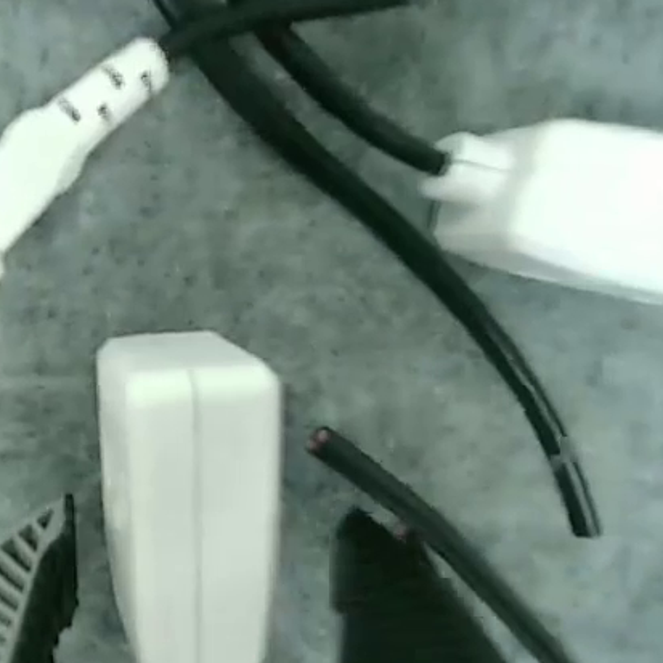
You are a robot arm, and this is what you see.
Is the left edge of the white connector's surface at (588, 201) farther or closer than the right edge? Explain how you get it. Normal (right, down, forward): x=0.23, y=0.18, z=-0.96
Result: Closer
